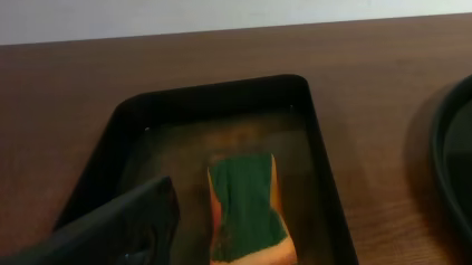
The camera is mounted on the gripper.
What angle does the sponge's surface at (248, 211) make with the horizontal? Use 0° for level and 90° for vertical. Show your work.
Normal (right, down, forward): (-0.22, -0.75, -0.63)
Up: (-0.18, -0.77, -0.61)
Result: 3 degrees
